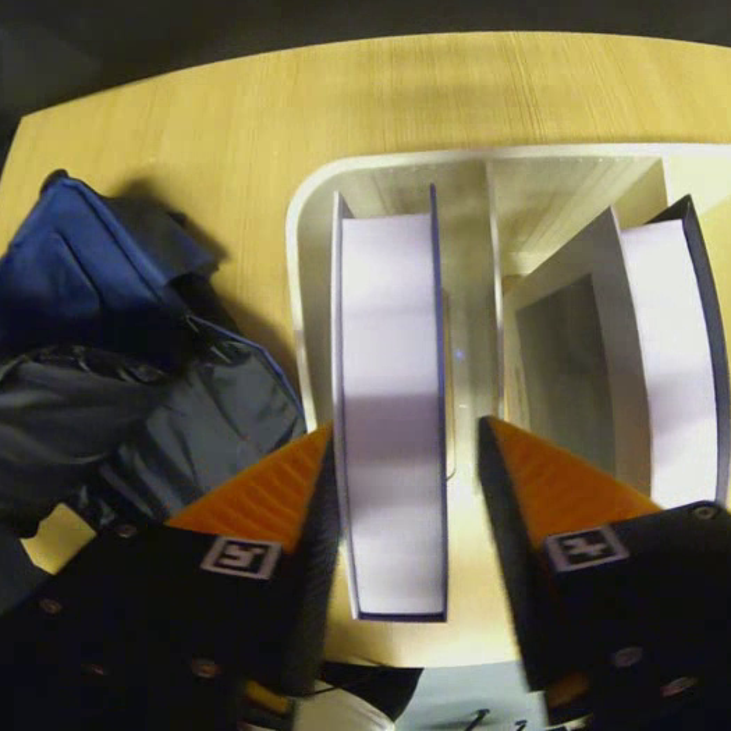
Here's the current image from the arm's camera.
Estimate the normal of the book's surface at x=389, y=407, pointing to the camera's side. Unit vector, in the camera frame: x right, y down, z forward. [-0.20, 0.03, -0.98]
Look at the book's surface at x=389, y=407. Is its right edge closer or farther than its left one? Closer.
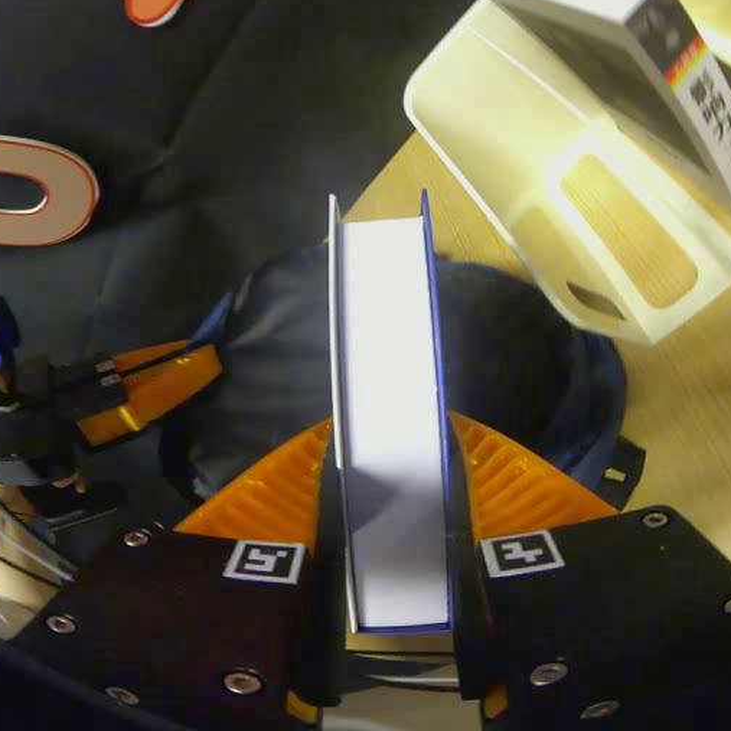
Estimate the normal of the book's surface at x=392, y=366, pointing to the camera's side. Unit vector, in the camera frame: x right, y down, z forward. [-0.20, -0.05, -0.98]
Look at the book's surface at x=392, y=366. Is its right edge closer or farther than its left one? Closer.
